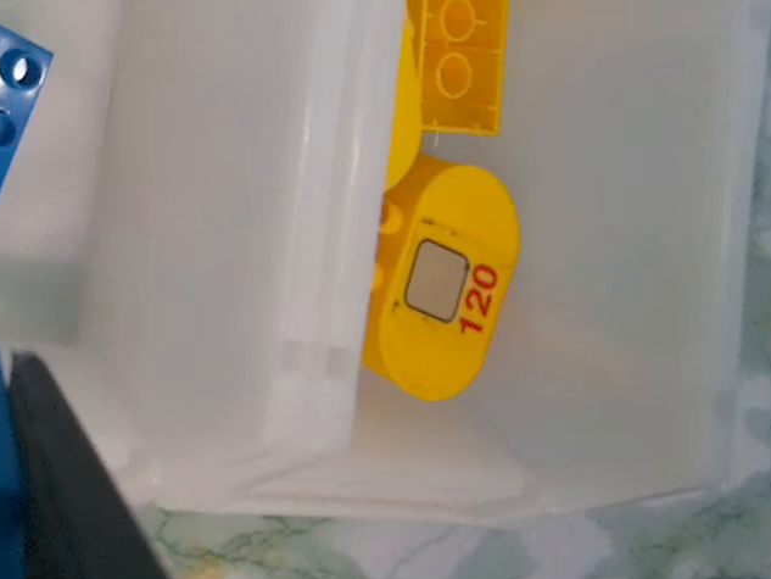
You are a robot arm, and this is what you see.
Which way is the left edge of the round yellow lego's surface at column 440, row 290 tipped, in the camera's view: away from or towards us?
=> towards
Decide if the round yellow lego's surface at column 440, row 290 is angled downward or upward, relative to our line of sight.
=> down
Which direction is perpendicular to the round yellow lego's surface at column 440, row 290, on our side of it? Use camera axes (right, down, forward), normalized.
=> [0.67, 0.26, -0.69]
